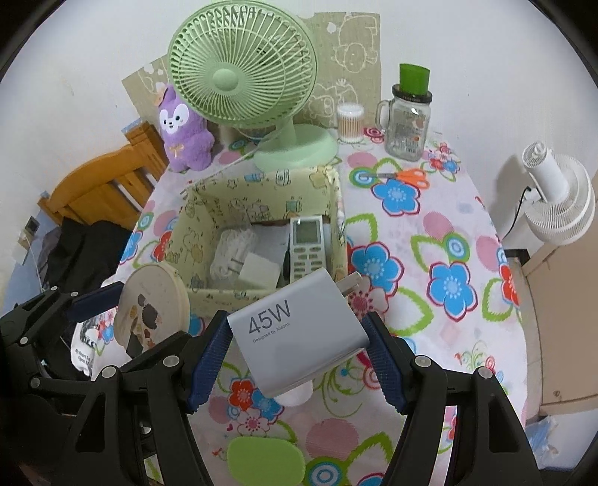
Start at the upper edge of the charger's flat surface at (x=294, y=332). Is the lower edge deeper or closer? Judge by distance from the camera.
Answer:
closer
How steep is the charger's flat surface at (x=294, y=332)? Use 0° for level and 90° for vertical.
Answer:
5 deg
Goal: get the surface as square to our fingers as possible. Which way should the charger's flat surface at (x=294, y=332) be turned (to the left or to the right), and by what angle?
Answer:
turn it right by 7 deg
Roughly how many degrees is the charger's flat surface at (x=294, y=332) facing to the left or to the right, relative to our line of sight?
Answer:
left by 6 deg
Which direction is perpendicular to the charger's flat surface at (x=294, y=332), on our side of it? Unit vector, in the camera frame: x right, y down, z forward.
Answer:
[-0.08, -0.51, -0.86]
